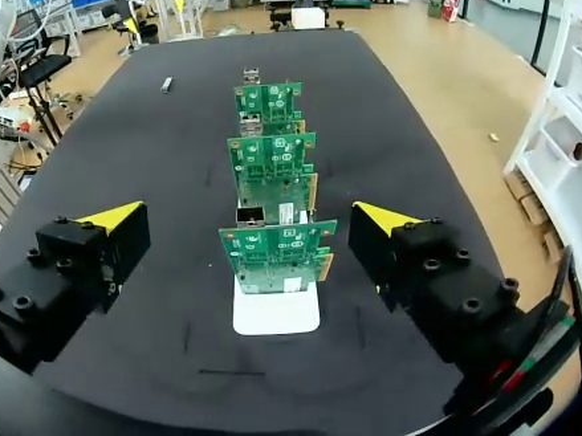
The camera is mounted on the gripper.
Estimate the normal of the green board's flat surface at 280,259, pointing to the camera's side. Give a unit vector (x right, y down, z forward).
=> x=0.10, y=0.83, z=-0.55
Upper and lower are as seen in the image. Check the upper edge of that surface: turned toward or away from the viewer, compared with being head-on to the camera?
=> Toward
